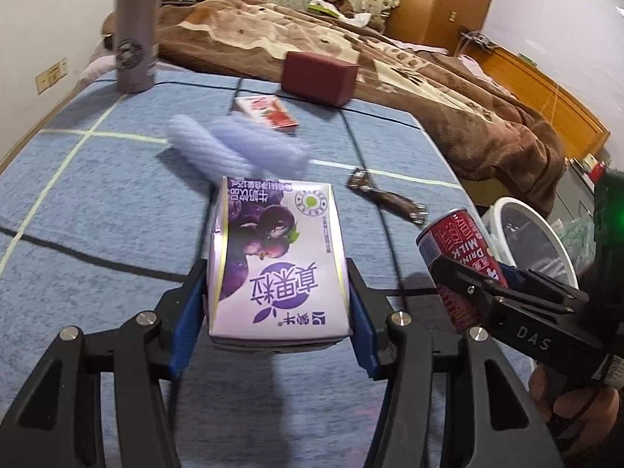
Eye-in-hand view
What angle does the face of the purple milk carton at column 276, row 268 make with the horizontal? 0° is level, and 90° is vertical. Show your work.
Normal (right, down, forward): [0.22, -0.47, -0.86]
Up: [0.28, -0.60, -0.75]
Result: 11 deg

